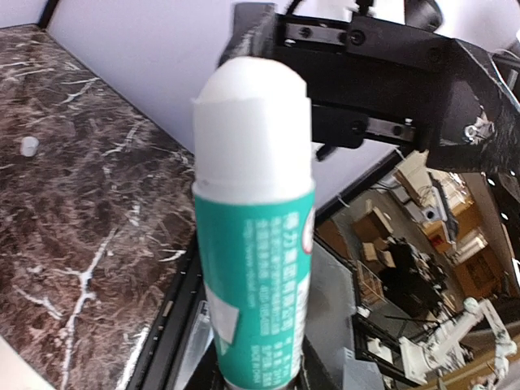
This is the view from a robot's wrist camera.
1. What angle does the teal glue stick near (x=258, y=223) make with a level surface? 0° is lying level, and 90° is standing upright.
42°
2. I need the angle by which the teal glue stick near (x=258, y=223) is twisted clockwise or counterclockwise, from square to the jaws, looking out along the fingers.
counterclockwise by 1°
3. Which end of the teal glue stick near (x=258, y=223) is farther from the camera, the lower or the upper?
the lower end
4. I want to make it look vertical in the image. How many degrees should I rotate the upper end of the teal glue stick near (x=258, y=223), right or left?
turn it right by 2°
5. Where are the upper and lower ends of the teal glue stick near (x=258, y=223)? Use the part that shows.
(x=250, y=56) and (x=264, y=389)
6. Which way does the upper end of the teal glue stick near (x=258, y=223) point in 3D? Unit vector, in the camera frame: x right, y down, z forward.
(-0.04, -0.96, -0.27)
